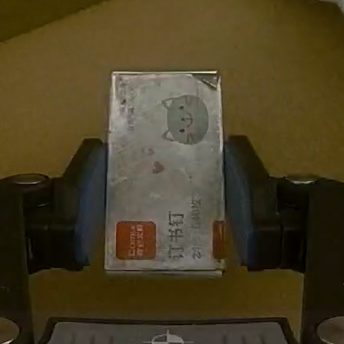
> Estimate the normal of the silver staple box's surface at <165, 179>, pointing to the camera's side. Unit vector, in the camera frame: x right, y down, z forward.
[0.03, -0.22, -0.97]
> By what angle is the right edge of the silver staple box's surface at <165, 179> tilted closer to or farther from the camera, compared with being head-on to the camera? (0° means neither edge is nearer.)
1° farther from the camera
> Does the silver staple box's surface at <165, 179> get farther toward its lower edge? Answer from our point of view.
no
